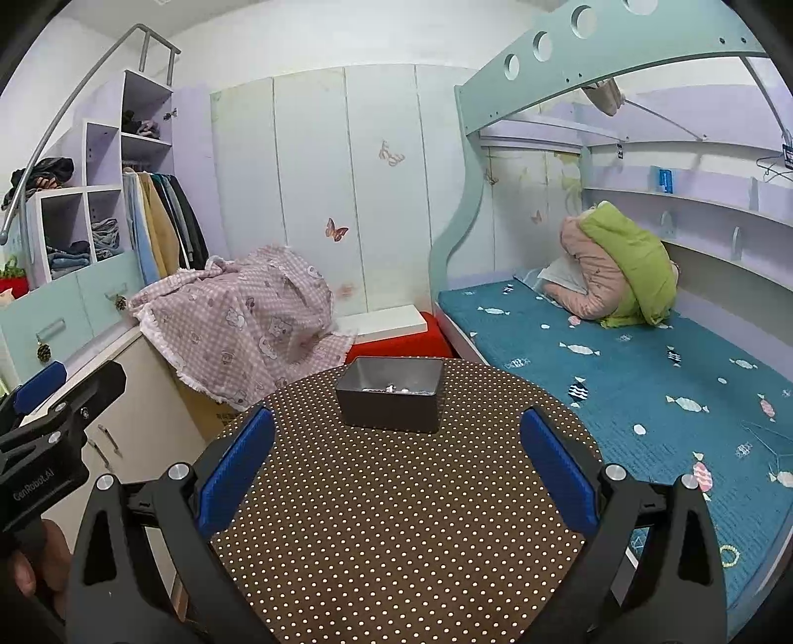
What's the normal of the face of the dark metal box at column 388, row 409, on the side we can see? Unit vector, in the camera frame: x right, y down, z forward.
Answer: x=-0.23, y=0.40, z=-0.89
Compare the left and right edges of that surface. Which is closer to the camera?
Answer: right
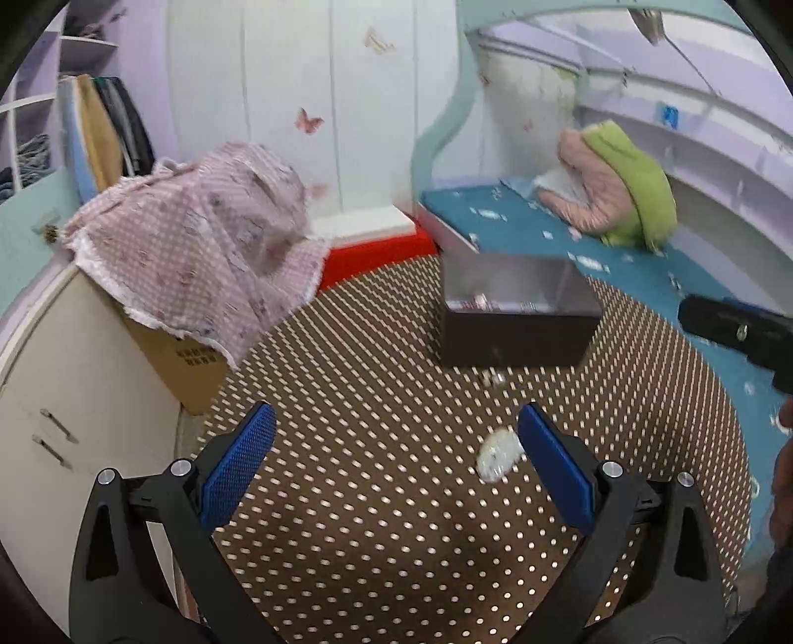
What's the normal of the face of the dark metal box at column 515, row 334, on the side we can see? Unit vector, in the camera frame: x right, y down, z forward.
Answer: x=-0.08, y=0.65, z=-0.76
